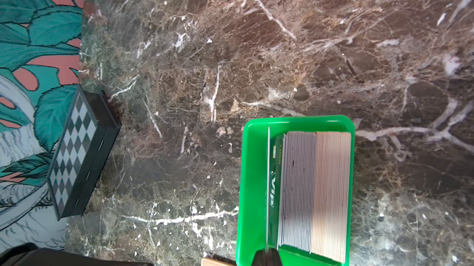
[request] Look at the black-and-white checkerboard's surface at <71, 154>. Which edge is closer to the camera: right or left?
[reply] right
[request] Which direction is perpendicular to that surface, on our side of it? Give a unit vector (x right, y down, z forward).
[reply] [-0.60, -0.13, -0.79]
